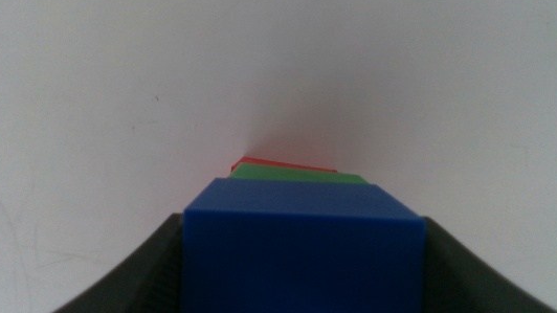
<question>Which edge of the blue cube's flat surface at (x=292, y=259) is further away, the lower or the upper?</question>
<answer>The lower edge.</answer>
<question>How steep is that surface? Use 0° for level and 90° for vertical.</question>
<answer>9°.</answer>
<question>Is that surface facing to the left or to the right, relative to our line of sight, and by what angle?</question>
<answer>To the right by 4°.</answer>
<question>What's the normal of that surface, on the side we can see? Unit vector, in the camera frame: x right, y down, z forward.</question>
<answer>[0.04, 0.19, -0.98]</answer>
